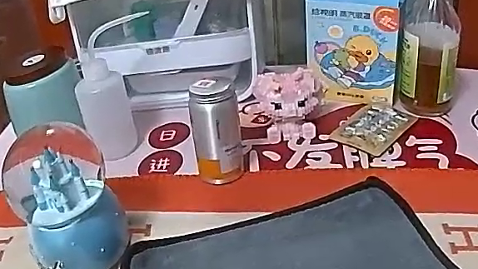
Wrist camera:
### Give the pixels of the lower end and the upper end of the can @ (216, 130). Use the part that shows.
(221, 184) and (211, 77)

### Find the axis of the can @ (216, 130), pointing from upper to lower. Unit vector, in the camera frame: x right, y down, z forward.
[0.07, 0.90, 0.43]

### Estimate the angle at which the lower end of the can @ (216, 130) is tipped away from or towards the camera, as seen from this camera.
away from the camera by 25°

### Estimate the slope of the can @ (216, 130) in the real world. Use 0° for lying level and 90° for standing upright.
83°

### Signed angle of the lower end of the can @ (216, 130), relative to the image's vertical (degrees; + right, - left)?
5

